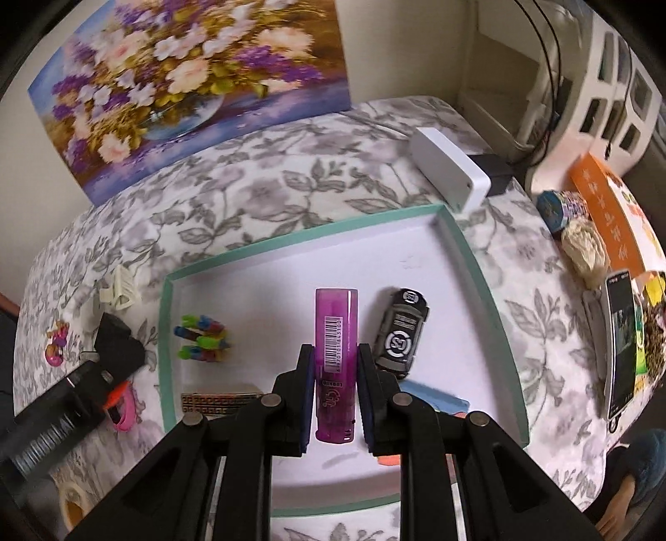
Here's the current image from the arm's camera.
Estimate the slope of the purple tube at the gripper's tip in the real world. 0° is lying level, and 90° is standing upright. 18 degrees
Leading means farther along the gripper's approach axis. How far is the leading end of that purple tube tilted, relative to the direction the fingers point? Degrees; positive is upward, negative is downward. 70
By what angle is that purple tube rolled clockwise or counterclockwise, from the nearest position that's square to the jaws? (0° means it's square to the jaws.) 0 degrees
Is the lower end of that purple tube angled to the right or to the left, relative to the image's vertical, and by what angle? 0 degrees
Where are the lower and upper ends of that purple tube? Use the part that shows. (336, 443) and (336, 289)
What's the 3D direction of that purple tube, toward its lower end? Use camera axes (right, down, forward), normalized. x=0.00, y=0.99, z=-0.15
